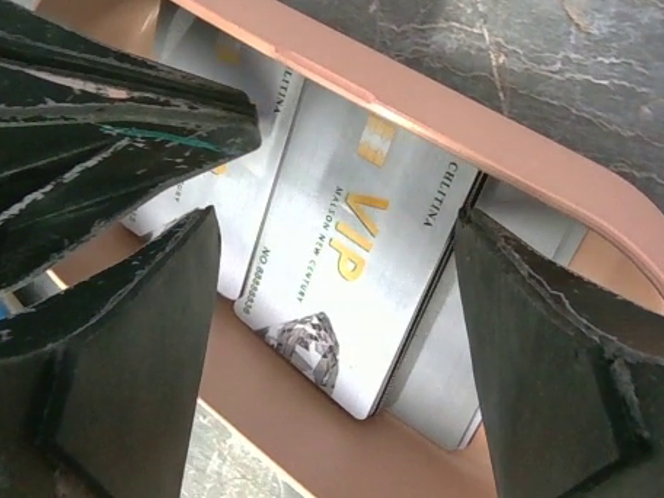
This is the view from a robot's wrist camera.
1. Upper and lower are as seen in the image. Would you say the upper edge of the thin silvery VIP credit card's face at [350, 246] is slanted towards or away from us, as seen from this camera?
towards
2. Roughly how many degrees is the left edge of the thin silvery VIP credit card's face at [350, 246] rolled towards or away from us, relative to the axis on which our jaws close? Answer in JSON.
{"direction": "away", "degrees": 28}
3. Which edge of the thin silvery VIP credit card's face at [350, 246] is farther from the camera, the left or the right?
the left edge
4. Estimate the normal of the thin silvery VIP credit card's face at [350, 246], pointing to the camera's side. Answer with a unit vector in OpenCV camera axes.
(-0.48, 0.31, -0.82)
